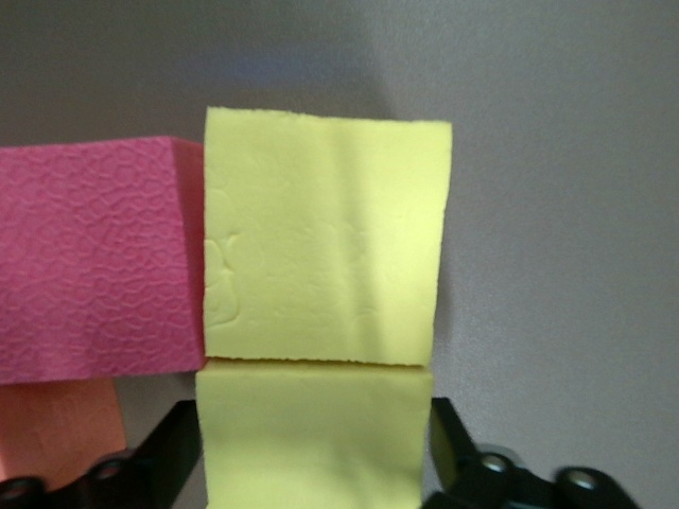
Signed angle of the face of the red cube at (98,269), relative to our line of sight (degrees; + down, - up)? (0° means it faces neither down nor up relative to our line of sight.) 13
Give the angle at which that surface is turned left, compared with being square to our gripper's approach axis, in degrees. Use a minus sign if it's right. 0
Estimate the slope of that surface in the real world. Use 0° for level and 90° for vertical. 2°
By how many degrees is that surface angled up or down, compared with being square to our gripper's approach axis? 3° down
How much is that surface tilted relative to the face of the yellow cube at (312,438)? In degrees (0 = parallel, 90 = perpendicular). 2°
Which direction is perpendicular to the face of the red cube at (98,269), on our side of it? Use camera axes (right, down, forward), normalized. (0.01, 0.16, -0.99)
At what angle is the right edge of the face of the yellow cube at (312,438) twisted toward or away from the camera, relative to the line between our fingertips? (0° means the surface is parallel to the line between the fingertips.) 2° toward
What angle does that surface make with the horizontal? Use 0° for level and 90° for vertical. 1°
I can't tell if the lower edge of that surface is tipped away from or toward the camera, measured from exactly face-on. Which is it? away
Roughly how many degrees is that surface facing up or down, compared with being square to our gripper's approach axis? 4° down
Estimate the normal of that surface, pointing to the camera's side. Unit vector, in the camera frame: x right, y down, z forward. (-0.02, 0.19, -0.98)
